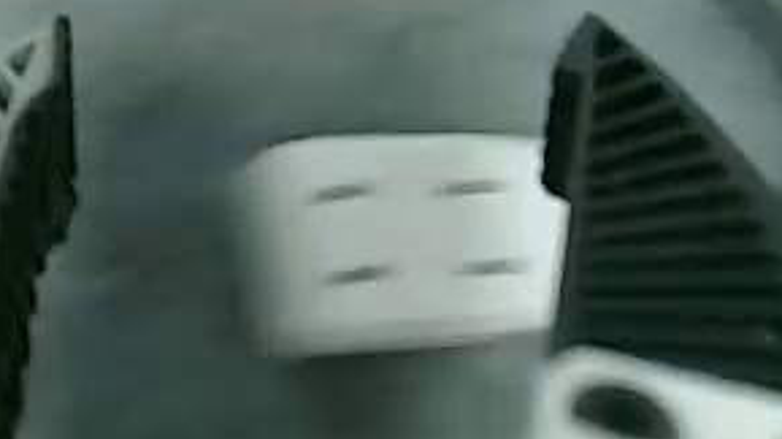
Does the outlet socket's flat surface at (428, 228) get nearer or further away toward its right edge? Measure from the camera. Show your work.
Normal (right, down, forward): [0.41, -0.25, -0.88]
Result: further away
